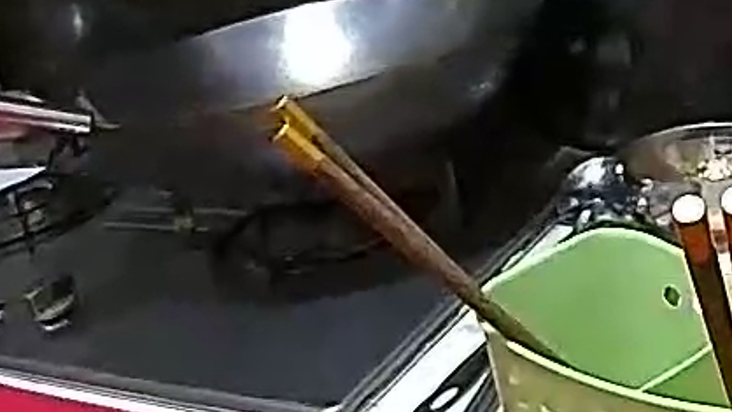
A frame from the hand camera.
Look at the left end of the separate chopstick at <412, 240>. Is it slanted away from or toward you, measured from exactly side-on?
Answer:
Toward me.
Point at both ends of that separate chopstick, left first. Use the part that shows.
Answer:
<271, 107> and <557, 370>
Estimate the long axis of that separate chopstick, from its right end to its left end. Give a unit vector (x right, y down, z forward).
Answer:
x=-0.71, y=-0.64, z=-0.31
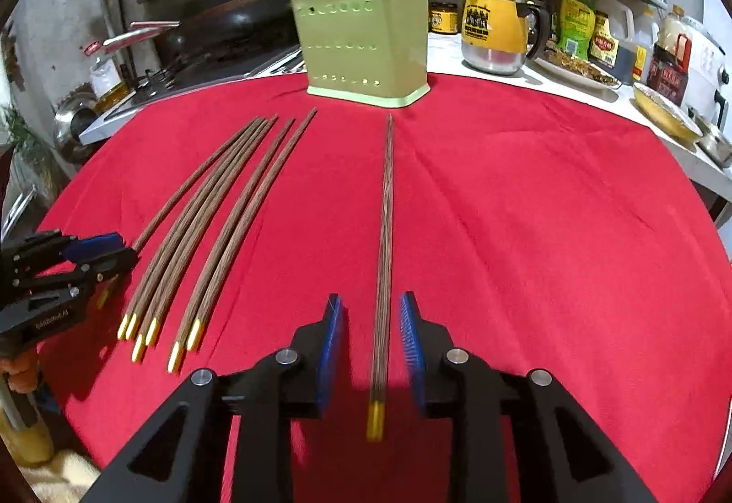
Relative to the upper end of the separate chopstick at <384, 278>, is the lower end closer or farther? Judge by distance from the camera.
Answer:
Closer.
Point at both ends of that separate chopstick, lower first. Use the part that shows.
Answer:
<374, 441> and <389, 114>
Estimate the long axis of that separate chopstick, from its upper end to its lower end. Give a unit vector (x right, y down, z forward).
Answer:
x=-0.07, y=0.82, z=-0.57
